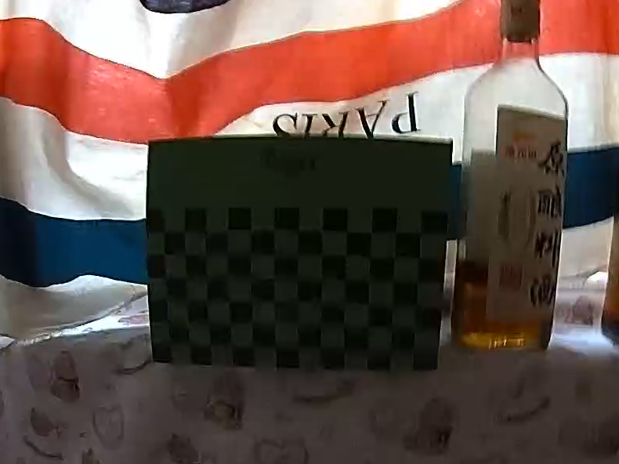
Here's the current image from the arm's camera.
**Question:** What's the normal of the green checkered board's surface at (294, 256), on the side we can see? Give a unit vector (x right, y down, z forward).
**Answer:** (-0.11, 0.08, -0.99)

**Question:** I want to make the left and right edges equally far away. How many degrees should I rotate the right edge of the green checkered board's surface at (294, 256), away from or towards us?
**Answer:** turn it 8 degrees away from us

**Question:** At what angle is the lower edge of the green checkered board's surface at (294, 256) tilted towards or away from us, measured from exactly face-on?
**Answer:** 7 degrees away

